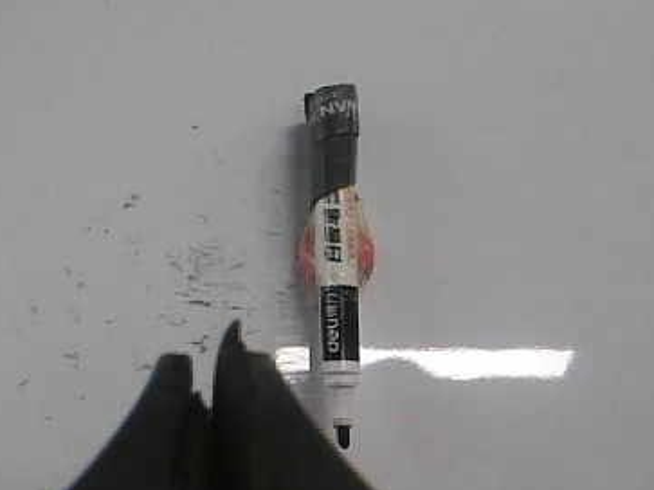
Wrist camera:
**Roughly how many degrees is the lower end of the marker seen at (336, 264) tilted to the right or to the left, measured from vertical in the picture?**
1 degree right

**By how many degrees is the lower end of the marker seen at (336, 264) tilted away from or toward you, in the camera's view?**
8 degrees toward

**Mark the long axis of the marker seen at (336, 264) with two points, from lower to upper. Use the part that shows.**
(339, 447) and (333, 85)

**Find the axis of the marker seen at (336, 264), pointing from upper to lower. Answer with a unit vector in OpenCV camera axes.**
(0.01, 0.99, -0.15)

